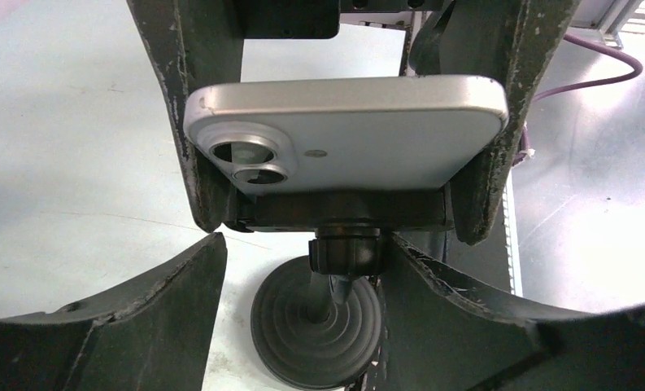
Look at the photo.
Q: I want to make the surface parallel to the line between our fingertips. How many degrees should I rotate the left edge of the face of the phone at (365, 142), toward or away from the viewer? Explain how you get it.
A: Normal (right, down, forward): [0.01, 0.94, -0.34]
Line between the fingertips: [1.00, 0.00, 0.06]
Result: 0°.
